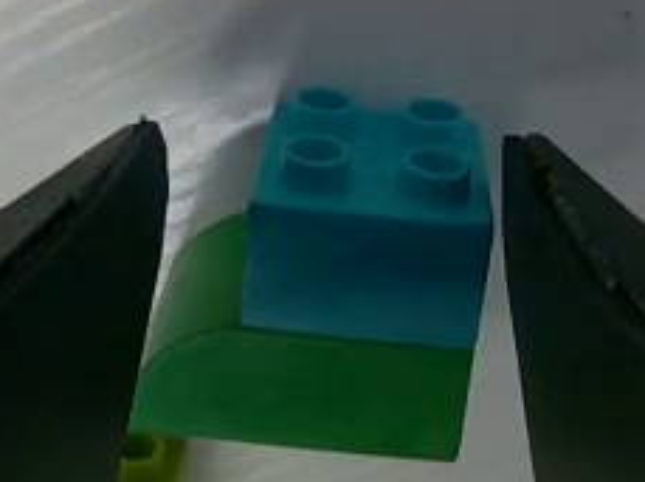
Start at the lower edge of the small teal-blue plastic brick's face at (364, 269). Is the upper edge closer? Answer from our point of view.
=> Yes
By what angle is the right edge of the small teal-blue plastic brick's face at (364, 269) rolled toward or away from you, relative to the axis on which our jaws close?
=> 3 degrees toward me
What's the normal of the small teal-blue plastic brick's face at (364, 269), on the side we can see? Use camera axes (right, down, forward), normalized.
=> [-0.10, 0.54, -0.83]
